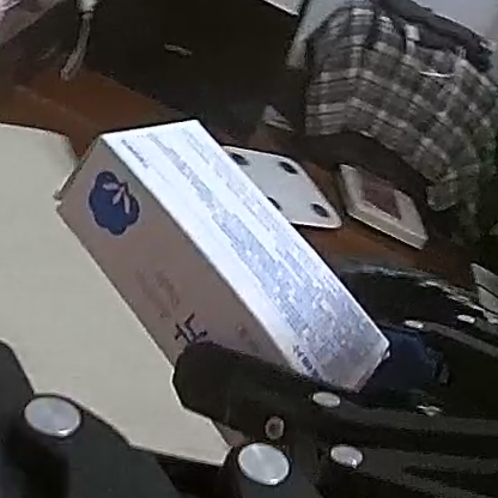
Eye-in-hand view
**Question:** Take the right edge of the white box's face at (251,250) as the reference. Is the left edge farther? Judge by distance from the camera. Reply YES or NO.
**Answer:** NO

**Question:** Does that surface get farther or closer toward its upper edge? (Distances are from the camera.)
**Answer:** Farther

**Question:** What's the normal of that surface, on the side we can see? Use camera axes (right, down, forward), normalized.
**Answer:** [0.59, -0.66, -0.47]

